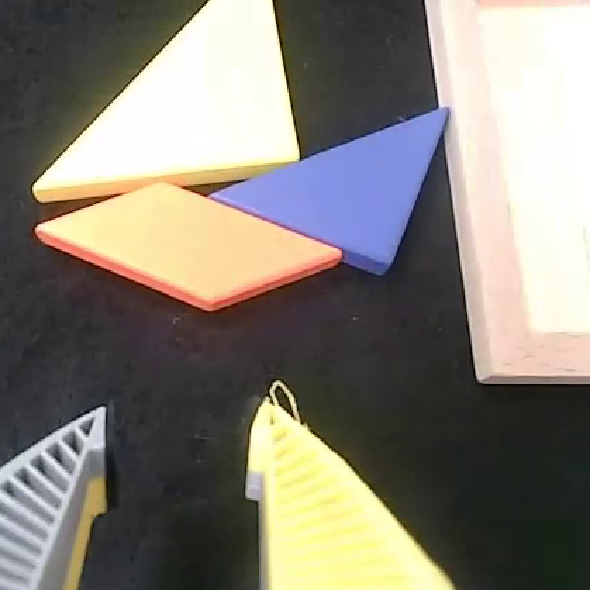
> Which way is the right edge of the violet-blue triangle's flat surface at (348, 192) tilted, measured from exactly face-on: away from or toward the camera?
Away from the camera
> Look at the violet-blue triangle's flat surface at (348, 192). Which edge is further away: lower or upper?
The upper edge
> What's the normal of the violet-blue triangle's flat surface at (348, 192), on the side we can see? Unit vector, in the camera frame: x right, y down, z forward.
[0.14, -0.42, -0.90]
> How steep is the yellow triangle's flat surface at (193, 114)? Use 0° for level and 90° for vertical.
1 degree
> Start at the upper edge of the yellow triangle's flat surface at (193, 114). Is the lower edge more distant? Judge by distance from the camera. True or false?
False
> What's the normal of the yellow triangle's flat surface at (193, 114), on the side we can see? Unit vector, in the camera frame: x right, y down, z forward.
[0.15, -0.32, -0.93]
